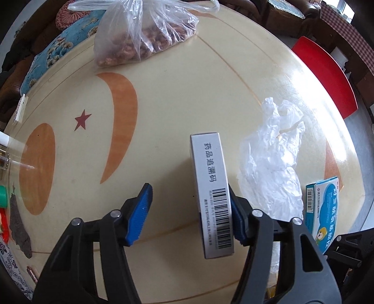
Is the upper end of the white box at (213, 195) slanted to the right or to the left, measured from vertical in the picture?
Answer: to the left
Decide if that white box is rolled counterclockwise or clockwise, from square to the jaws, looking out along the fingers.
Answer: counterclockwise
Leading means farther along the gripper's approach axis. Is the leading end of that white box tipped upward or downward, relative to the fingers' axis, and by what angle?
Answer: 59° upward
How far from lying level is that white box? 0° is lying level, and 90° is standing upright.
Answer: 1°
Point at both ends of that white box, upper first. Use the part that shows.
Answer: (203, 132) and (221, 257)
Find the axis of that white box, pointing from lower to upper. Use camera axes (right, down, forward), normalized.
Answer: (-0.14, -0.96, 0.25)
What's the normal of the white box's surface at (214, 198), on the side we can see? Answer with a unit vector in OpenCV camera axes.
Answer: (-0.04, -0.25, -0.97)
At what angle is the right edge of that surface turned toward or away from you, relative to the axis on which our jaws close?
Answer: 3° toward me
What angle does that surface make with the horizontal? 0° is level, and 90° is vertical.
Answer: 1°
